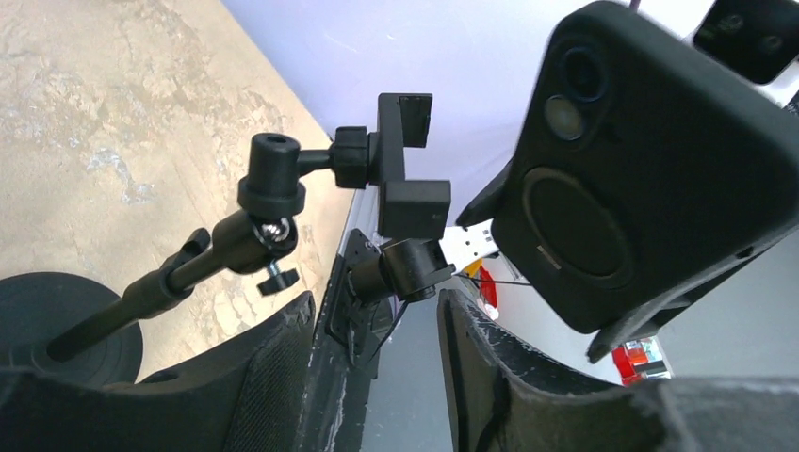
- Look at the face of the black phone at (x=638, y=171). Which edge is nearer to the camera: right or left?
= the right edge
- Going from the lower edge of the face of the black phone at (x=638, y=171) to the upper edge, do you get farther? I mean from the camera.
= no
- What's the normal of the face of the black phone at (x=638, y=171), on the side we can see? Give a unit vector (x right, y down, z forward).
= [-0.81, 0.53, -0.24]
